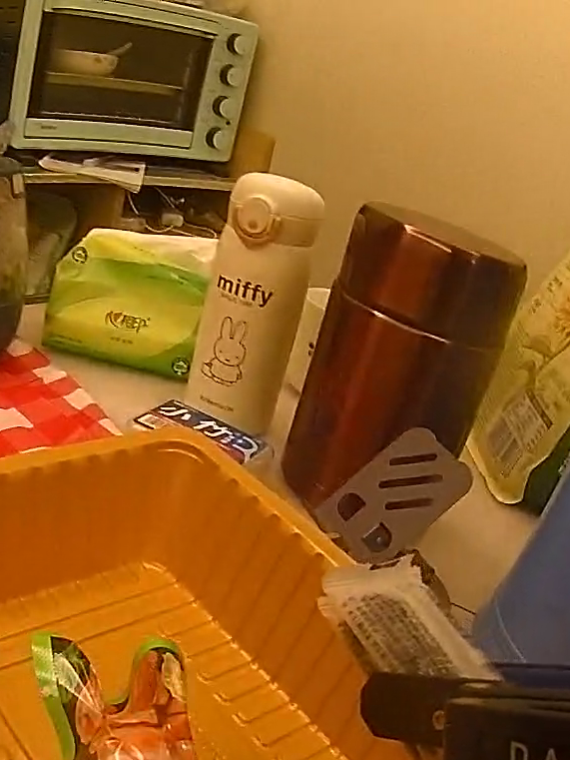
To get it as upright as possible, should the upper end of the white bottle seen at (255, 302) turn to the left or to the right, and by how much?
turn it 1° right

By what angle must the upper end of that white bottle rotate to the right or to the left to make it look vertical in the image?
turn it 13° left

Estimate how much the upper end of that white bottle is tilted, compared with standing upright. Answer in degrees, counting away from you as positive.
0

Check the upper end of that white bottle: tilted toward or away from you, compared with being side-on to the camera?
toward

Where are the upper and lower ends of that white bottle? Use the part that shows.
(284, 177) and (225, 428)

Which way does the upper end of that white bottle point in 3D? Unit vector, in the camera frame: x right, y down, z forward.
[0.25, -0.90, -0.37]

